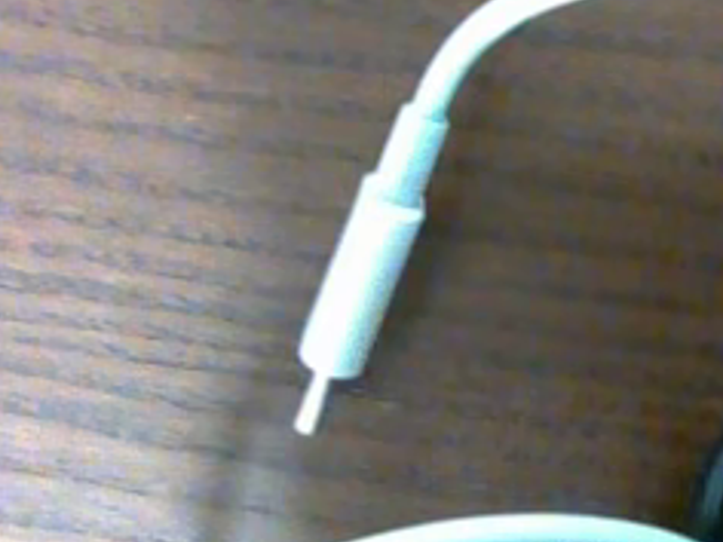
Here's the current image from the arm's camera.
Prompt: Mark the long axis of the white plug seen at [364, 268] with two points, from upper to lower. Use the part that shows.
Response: [427, 111] and [299, 432]

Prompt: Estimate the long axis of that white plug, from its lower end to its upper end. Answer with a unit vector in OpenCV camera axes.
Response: (0.34, -0.91, -0.24)

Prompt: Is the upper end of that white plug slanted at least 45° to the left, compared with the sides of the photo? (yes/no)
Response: No

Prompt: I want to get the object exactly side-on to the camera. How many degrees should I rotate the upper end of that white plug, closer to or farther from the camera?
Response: Turn it 14° farther from the camera

